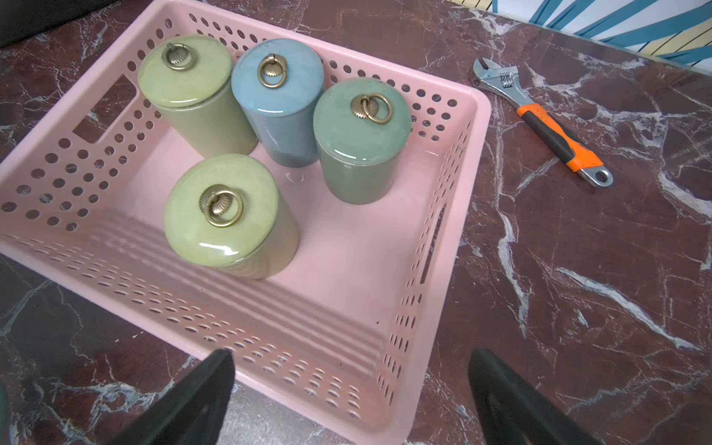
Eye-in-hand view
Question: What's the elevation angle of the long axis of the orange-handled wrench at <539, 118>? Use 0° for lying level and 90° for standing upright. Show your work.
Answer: Ends: right <607, 186>; left <478, 57>
Axis, left to right (right, down, forward): [0.51, 0.81, -0.29]
Up: [0.03, -0.33, -0.95]
Result: 1°

